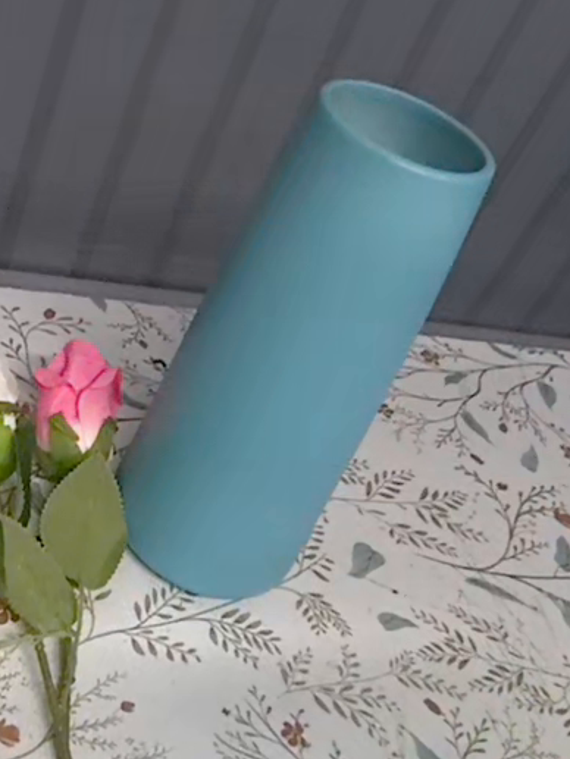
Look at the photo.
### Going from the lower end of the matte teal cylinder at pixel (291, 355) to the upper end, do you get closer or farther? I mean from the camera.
closer

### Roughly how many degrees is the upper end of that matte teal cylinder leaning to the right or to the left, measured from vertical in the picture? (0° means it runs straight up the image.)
right by 26°

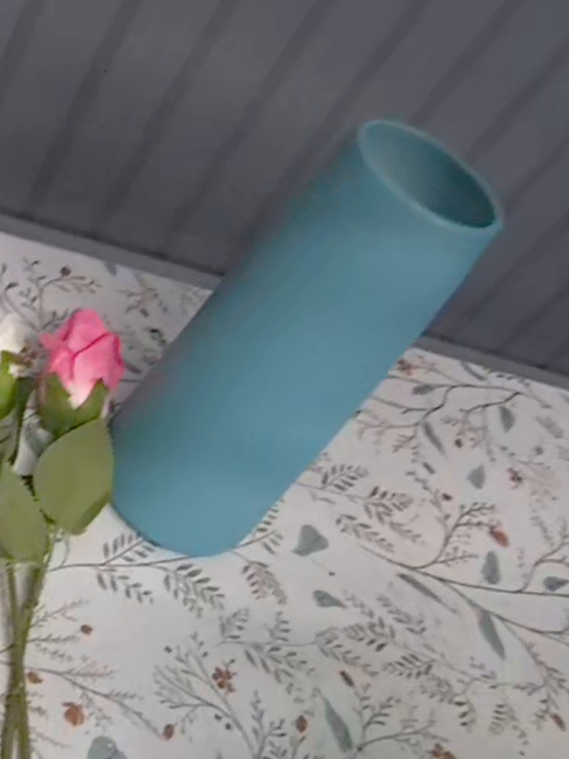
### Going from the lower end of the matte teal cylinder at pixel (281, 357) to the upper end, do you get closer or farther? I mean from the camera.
closer

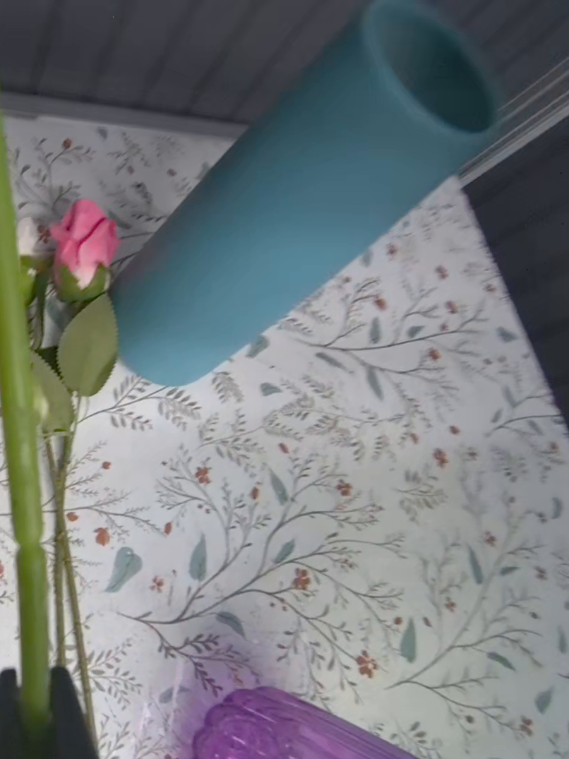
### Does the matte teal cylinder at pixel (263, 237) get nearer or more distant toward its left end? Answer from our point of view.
more distant

